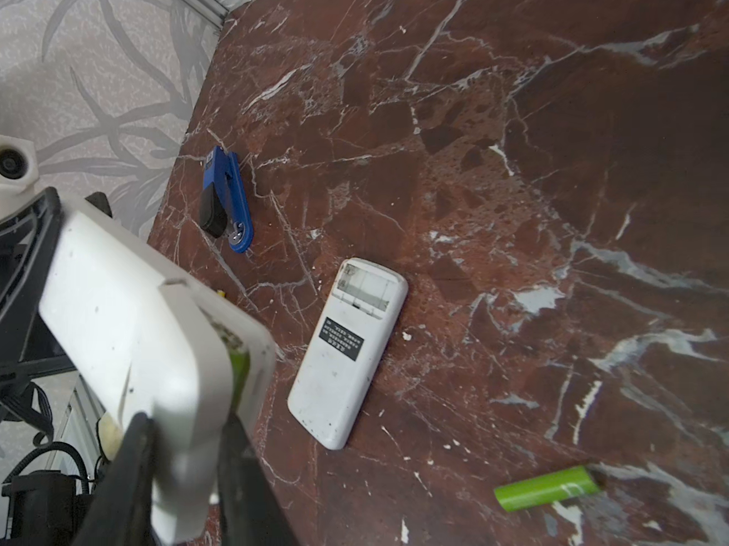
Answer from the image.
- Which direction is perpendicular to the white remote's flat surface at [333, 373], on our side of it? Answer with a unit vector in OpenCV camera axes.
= (-0.53, -0.25, -0.81)
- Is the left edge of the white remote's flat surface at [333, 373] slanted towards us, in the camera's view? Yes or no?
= No.
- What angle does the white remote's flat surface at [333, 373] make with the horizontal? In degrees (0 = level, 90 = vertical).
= 1 degree.
